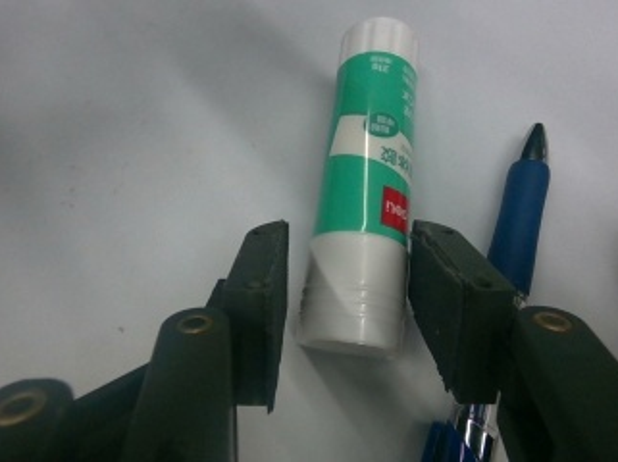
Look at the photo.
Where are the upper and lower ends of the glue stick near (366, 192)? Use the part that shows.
(383, 17) and (349, 354)
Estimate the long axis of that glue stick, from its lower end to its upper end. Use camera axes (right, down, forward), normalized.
(0.14, -0.93, 0.35)
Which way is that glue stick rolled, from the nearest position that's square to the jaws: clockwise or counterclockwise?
CW
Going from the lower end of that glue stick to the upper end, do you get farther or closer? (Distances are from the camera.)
farther
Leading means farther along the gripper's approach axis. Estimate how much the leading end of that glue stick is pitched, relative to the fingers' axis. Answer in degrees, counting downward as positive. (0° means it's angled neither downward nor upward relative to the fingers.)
-51
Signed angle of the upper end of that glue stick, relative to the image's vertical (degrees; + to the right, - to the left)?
6
